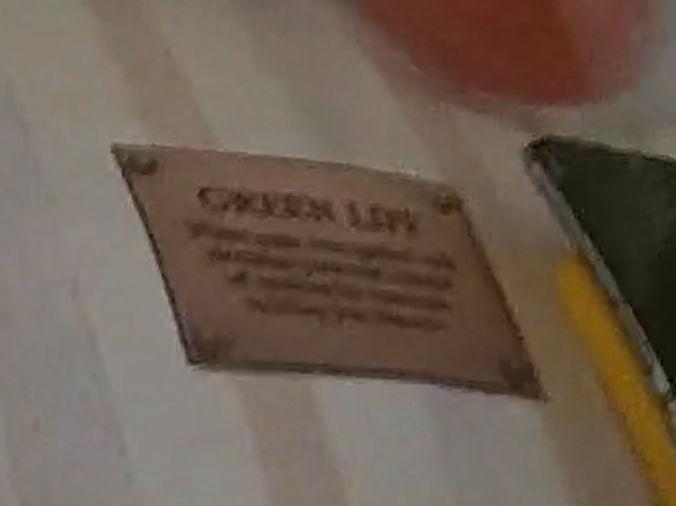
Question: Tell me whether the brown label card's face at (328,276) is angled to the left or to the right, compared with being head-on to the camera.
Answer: Right.

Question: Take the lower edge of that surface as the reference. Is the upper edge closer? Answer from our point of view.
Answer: Nope.

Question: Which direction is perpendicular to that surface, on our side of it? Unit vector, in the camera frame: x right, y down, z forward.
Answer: x=0.42, y=-0.61, z=-0.67

